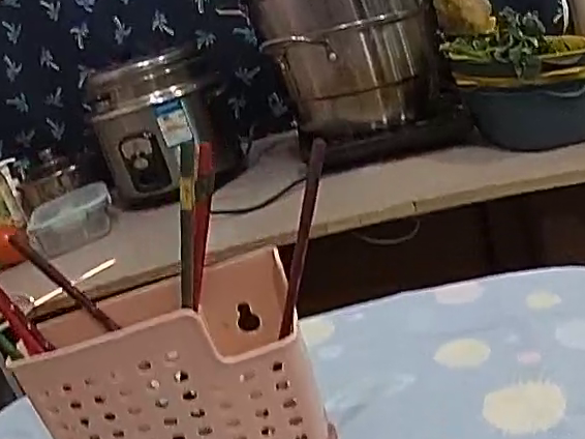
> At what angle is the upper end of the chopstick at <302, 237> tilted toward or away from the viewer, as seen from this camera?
2 degrees toward
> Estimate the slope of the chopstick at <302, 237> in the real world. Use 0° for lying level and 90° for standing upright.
58 degrees
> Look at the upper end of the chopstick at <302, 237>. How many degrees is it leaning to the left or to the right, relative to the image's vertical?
10 degrees right
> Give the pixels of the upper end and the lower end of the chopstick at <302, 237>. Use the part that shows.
<319, 138> and <284, 336>
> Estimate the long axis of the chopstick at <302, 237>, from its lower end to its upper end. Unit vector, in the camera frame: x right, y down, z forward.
x=0.18, y=-0.98, z=-0.01
